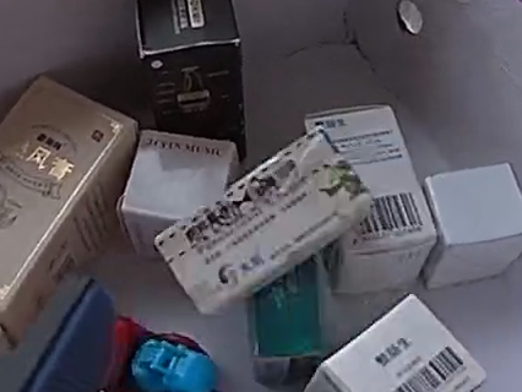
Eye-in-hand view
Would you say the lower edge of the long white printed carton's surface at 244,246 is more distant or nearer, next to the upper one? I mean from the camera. more distant
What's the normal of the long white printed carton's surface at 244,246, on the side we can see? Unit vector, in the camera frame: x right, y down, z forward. [-0.09, 0.20, -0.97]
